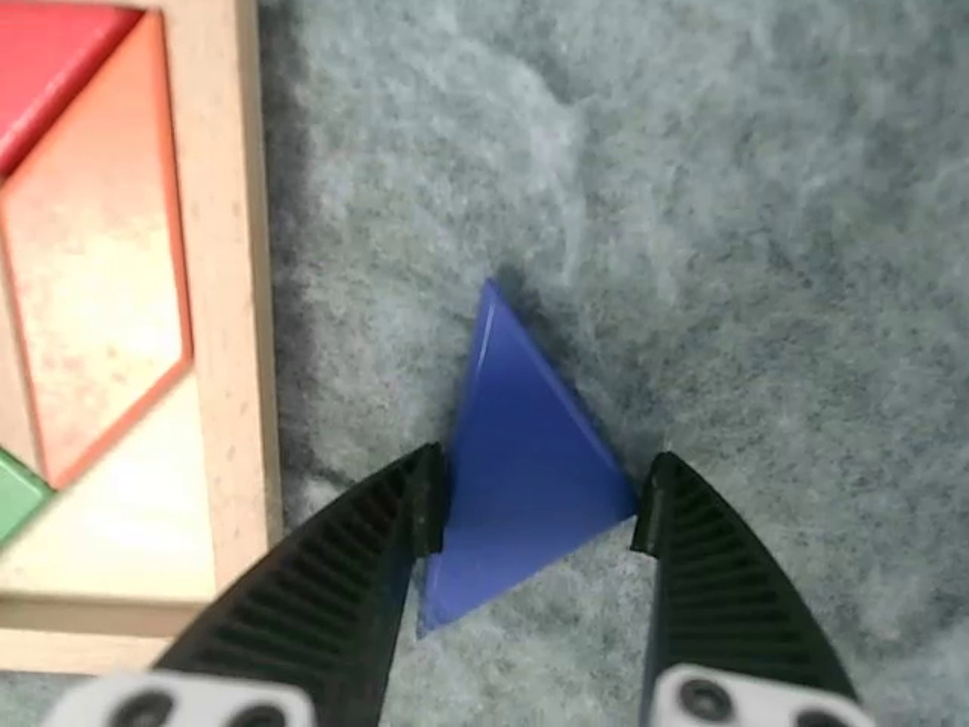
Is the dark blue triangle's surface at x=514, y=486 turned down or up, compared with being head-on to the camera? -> down
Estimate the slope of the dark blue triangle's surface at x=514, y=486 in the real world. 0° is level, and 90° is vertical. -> 2 degrees
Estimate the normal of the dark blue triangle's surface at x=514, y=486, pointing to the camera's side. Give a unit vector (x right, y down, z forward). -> [-0.03, 0.31, -0.95]
